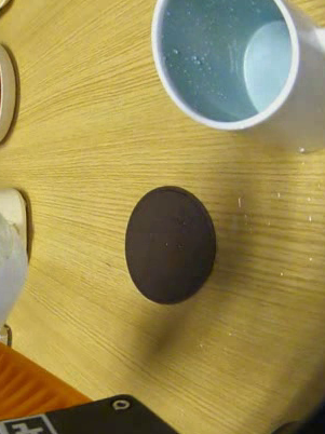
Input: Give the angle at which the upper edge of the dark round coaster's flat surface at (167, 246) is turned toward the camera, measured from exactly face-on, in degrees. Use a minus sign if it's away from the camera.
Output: 5
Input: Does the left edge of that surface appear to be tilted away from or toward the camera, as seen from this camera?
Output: away
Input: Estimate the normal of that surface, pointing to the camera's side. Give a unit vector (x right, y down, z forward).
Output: [-0.64, 0.03, -0.76]
